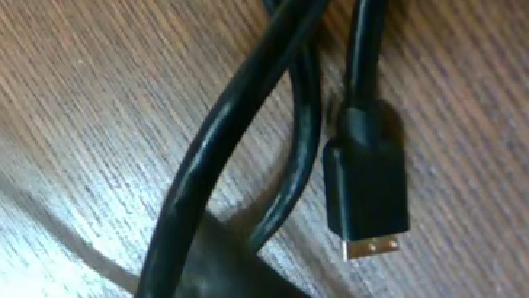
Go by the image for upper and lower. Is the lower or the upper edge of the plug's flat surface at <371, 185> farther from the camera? lower
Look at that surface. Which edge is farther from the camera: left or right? right
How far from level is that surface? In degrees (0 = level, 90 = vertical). 18 degrees
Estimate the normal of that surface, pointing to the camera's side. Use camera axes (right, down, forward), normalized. (0.26, 0.35, -0.90)
